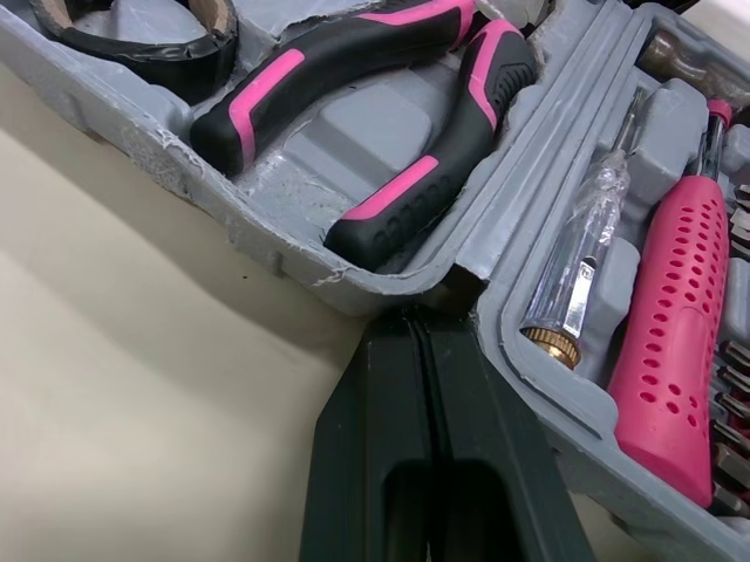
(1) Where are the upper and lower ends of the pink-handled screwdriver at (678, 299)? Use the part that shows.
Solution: (713, 101) and (643, 488)
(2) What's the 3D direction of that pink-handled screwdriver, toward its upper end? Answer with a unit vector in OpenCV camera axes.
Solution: (0.49, -0.68, 0.55)
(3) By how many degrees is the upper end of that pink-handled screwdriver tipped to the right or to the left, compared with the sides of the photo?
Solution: to the right by 10 degrees
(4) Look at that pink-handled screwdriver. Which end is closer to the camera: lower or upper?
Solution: the lower end
